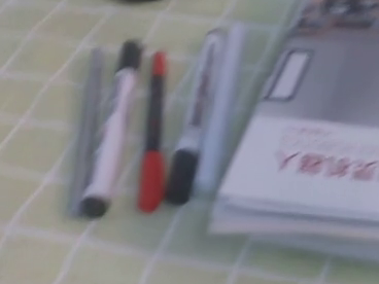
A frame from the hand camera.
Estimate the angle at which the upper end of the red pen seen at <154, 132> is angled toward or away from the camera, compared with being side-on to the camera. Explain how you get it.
Ends: upper <158, 51>; lower <150, 212>
Axis, lower to upper (right, down, forward): [0.00, -0.70, 0.71]
Result: 47 degrees away

